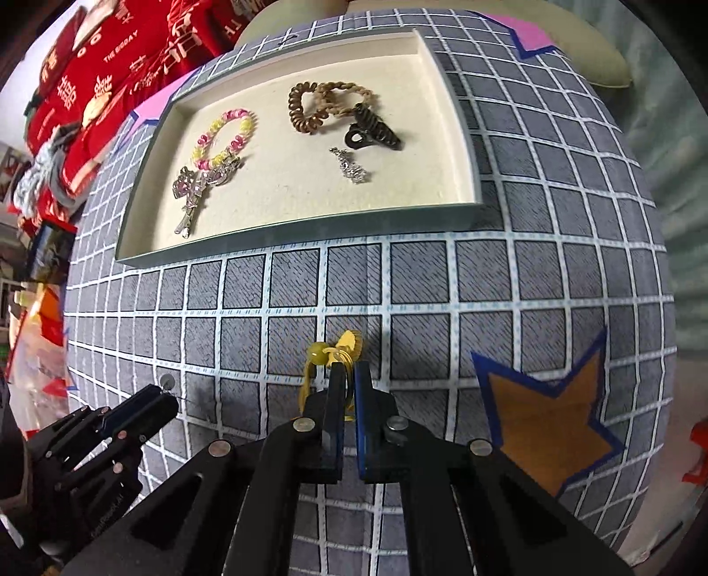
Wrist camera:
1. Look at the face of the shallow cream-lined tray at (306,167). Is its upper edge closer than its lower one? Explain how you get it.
Normal (right, down, forward): x=-0.19, y=-0.19, z=-0.96
Result: No.
